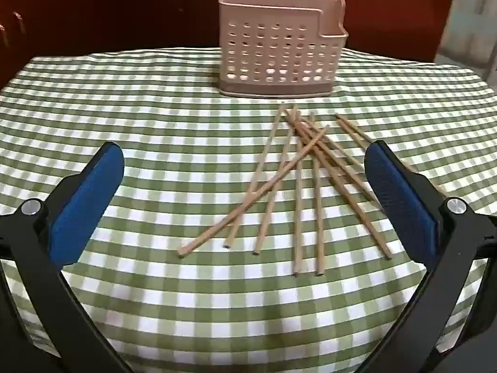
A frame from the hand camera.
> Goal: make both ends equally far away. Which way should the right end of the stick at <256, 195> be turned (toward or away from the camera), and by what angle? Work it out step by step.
Ends: right <328, 128>; left <179, 255>
Axis, left to right (right, down, forward): x=0.69, y=-0.58, z=0.43
Result: Turn it toward the camera by 29°
